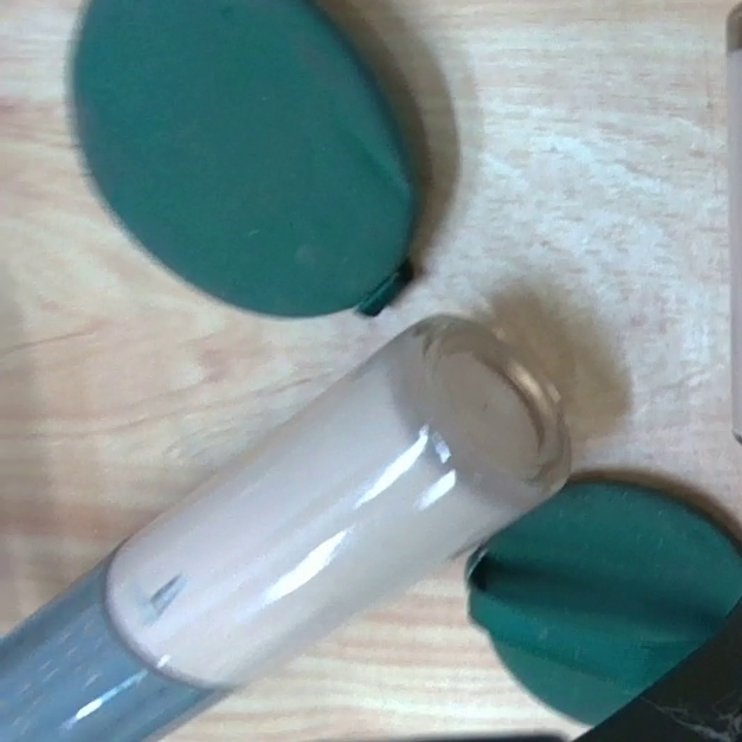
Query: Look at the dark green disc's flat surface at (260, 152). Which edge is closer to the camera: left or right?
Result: right
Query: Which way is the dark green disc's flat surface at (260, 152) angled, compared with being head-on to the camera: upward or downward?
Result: down
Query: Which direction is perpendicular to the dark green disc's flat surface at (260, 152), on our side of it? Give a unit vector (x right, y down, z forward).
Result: (-0.52, 0.34, -0.78)
